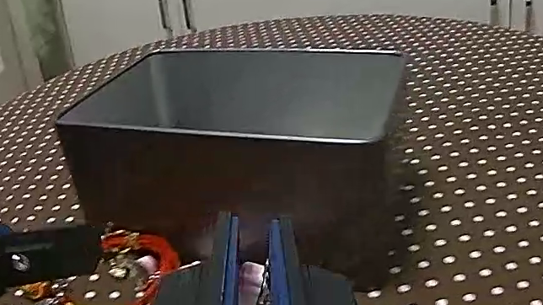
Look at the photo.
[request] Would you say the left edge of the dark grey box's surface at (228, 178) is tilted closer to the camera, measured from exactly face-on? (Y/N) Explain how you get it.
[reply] Normal (right, down, forward): [-0.31, 0.50, -0.81]
Result: N
